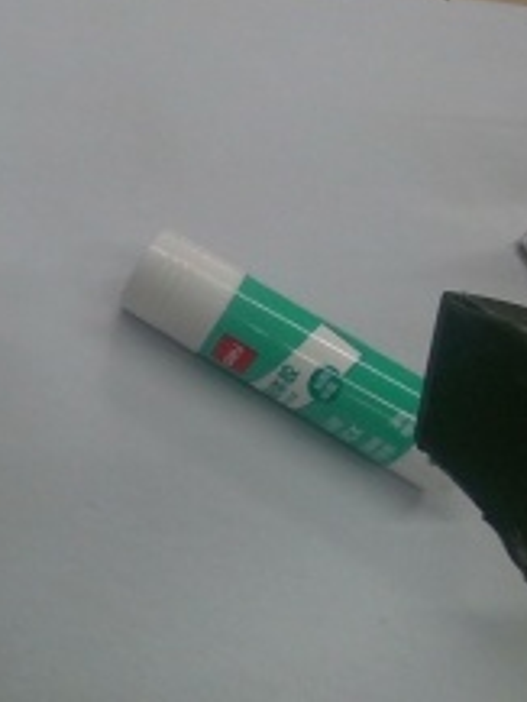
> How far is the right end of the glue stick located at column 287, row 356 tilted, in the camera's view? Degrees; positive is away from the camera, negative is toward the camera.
7
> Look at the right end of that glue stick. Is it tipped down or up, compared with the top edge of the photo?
down
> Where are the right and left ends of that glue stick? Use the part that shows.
column 460, row 464 and column 139, row 262
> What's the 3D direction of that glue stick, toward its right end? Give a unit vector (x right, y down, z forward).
[0.83, 0.54, 0.08]
